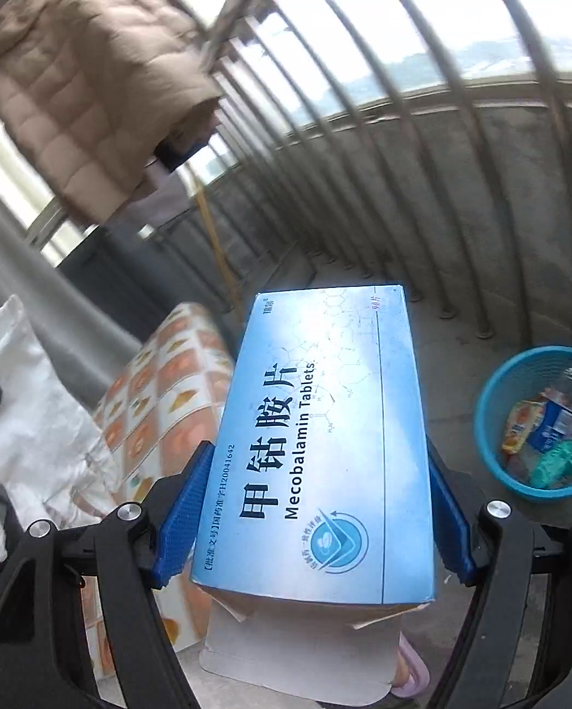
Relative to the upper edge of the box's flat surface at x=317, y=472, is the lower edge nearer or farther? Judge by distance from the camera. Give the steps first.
Normal (right, down, forward): x=-0.22, y=-0.68, z=-0.69
Result: Nearer.

